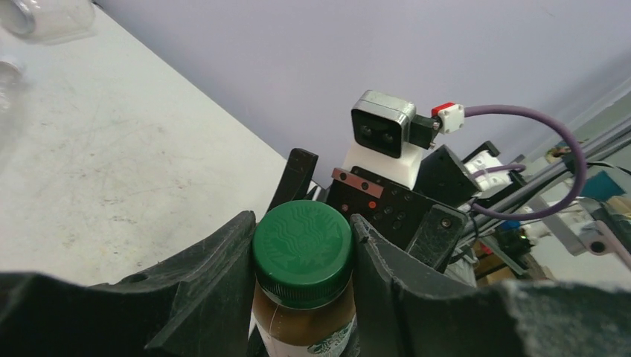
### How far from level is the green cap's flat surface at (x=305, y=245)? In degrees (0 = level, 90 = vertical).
38°.

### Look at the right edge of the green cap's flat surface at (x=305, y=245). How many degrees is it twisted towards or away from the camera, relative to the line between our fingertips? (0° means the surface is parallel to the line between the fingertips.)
Towards the camera by 2°.

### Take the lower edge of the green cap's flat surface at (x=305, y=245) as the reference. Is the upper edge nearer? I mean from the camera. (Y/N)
N

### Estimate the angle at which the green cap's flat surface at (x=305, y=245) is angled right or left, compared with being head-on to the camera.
Left by 4°.

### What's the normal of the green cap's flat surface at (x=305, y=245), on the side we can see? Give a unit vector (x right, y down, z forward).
x=-0.04, y=-0.67, z=-0.74

